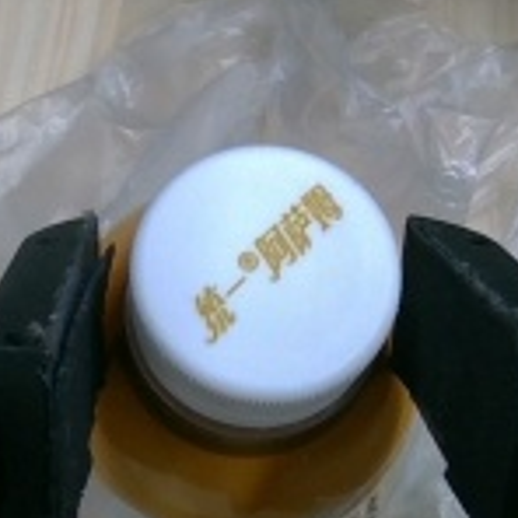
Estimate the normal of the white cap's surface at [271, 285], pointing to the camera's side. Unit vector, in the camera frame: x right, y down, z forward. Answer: (0.14, -0.28, -0.95)
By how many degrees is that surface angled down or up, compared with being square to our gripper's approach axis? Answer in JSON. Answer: {"direction": "up", "degrees": 36}
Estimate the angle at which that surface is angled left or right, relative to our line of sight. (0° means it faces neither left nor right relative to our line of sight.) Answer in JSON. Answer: {"direction": "right", "degrees": 9}
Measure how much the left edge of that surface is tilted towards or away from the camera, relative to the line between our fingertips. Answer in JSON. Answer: {"direction": "towards", "degrees": 3}
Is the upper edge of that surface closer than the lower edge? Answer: nope
